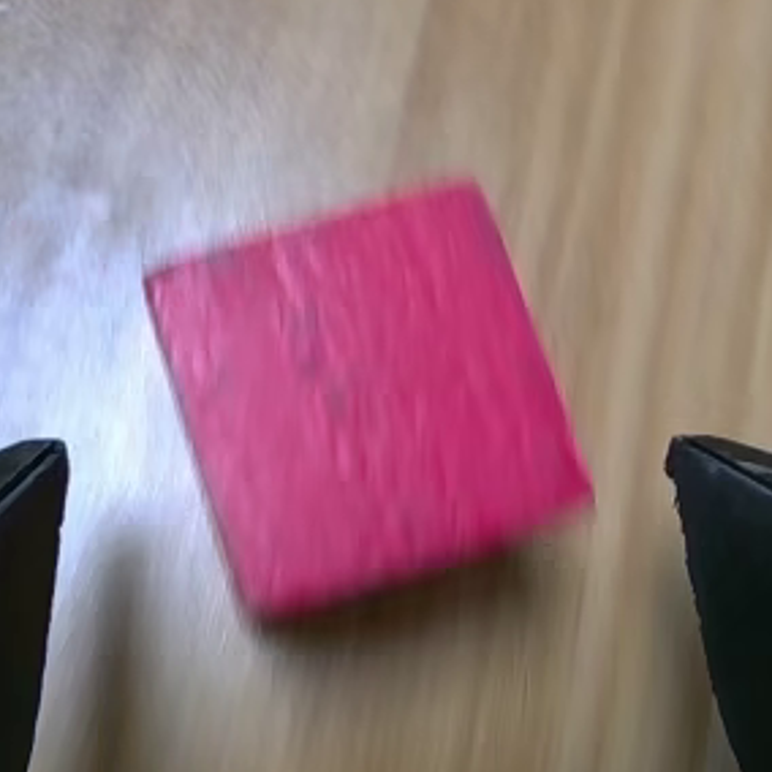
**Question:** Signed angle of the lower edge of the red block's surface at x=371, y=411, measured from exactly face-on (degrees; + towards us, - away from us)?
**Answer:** 14

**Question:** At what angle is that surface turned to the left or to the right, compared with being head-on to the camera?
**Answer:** to the right by 8°

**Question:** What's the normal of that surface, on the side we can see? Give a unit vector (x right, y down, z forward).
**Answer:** x=0.14, y=-0.26, z=-0.95

